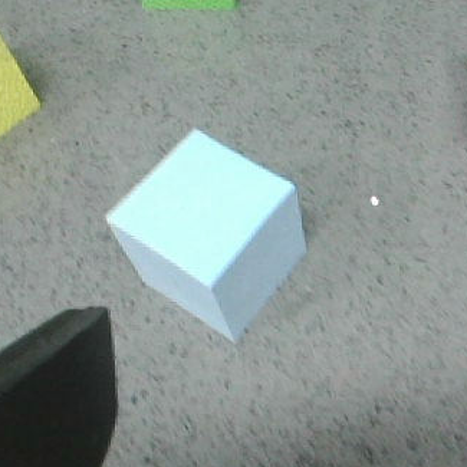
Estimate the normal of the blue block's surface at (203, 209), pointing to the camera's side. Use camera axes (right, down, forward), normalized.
x=-0.16, y=-0.50, z=-0.85
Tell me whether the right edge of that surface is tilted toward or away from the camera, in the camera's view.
toward the camera
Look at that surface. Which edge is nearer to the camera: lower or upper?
the lower edge
